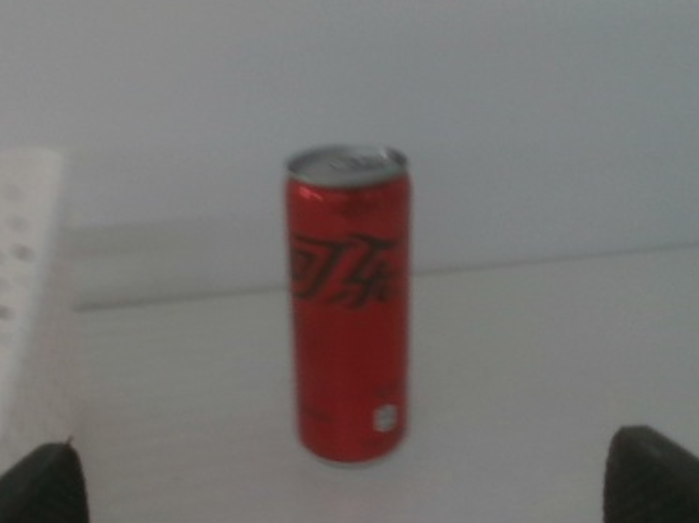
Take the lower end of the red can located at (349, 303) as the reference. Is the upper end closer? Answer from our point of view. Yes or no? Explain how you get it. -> Ends: upper (349, 147); lower (349, 462)
Axis, lower to upper (right, down, forward): (0.00, -0.92, -0.39)
Result: yes
